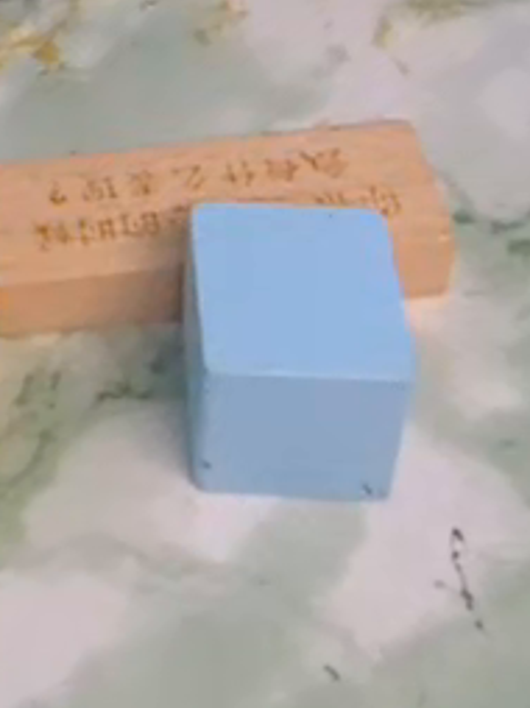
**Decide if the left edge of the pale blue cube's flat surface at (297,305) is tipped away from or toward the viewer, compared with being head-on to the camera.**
Toward.

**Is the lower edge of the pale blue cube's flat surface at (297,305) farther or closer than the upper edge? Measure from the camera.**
Closer.

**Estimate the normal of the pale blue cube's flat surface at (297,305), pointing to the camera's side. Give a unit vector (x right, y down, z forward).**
(0.14, -0.57, -0.81)

